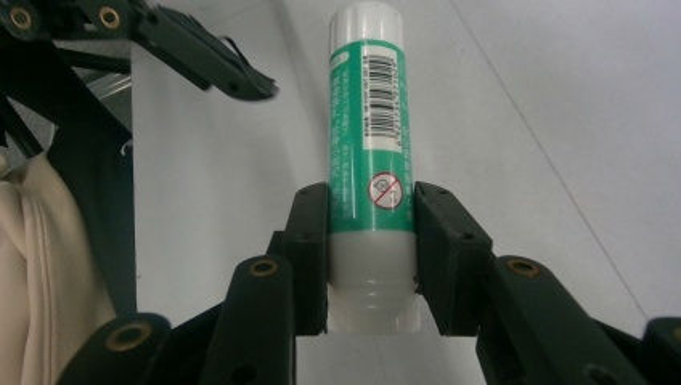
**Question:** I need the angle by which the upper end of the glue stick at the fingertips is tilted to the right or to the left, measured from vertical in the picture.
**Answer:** left by 1 degree

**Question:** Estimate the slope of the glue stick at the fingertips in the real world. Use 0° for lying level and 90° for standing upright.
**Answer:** 9 degrees

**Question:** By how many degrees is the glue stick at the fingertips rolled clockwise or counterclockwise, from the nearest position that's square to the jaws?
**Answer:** 0 degrees

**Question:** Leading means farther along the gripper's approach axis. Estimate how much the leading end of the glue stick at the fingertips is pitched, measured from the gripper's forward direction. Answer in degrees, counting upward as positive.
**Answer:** 61

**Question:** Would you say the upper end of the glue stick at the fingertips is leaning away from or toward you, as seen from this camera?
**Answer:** away

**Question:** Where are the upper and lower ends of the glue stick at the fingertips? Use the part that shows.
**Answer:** [367, 2] and [373, 333]

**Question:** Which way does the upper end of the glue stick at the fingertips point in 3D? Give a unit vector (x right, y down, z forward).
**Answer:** x=0.00, y=-0.98, z=0.20

